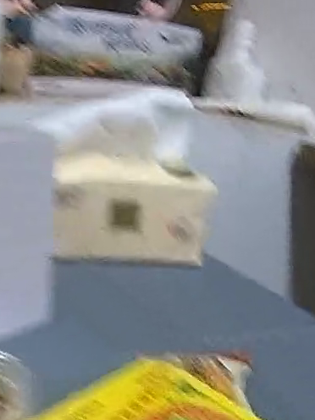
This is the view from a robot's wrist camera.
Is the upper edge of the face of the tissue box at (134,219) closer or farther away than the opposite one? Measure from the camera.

closer

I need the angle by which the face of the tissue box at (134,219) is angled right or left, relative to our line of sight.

right by 9°

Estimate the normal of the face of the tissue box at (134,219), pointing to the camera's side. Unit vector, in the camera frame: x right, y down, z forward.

(0.19, 0.26, -0.95)

